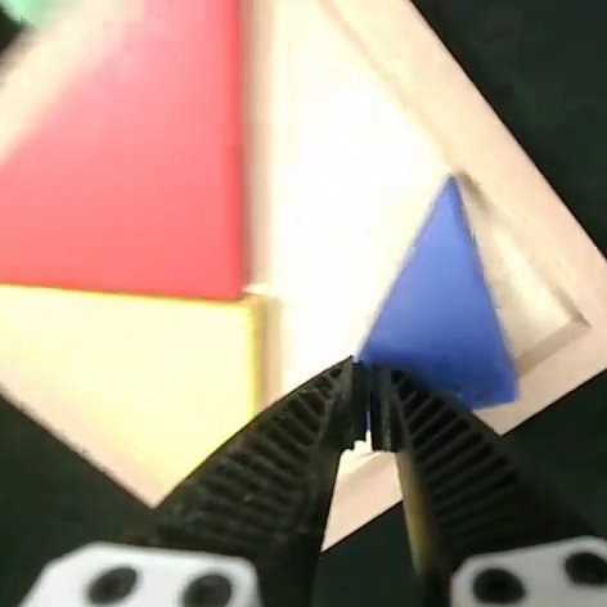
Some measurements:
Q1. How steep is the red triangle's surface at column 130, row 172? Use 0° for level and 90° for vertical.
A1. 2°.

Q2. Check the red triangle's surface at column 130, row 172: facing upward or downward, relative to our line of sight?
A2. Down.

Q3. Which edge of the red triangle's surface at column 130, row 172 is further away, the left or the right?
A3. Left.

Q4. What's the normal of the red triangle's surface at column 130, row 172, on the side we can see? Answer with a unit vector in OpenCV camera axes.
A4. (-0.14, 0.43, -0.89)

